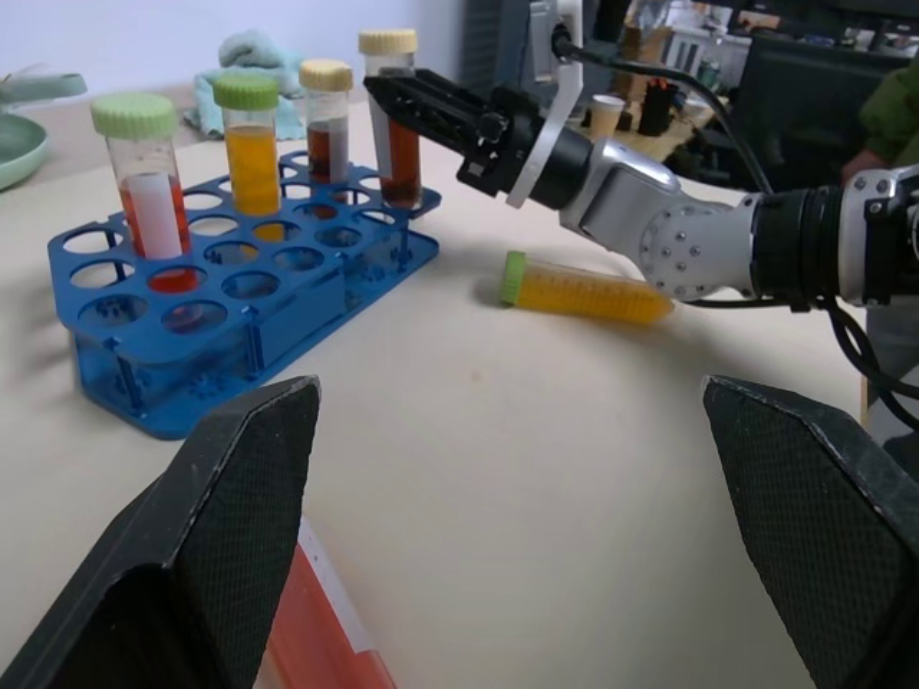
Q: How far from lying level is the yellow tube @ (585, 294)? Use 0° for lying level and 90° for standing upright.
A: 3 deg.
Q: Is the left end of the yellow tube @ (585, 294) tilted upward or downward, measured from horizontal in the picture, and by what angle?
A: Up by 10 deg.
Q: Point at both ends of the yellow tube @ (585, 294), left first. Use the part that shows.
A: (502, 280) and (672, 309)
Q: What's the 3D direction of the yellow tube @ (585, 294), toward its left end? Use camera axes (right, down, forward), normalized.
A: x=-0.99, y=-0.16, z=-0.02
